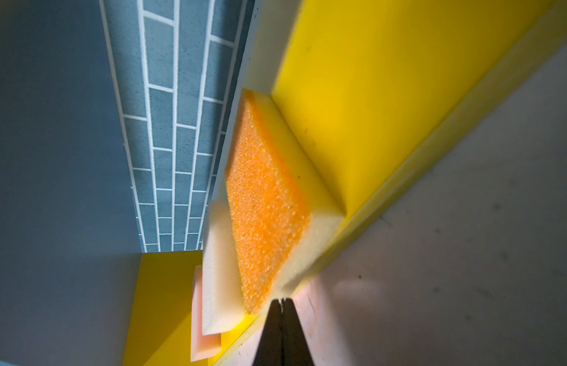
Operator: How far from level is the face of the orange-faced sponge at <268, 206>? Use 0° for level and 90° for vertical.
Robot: 4°
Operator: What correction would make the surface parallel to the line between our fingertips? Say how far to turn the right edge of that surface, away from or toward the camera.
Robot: turn it away from the camera by 60°
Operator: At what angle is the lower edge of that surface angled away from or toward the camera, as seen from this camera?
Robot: toward by 2°
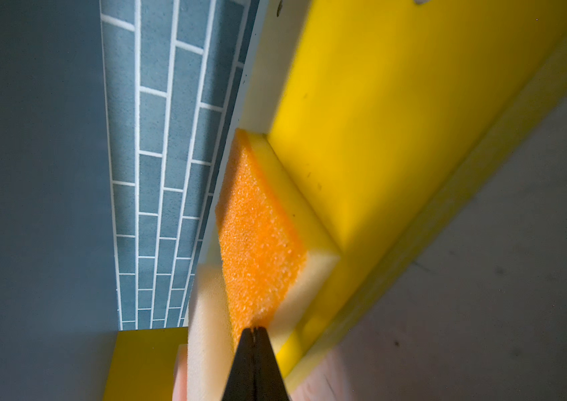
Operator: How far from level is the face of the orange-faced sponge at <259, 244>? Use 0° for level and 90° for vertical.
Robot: 3°
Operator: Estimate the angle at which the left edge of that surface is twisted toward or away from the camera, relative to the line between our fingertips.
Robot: away by 65°
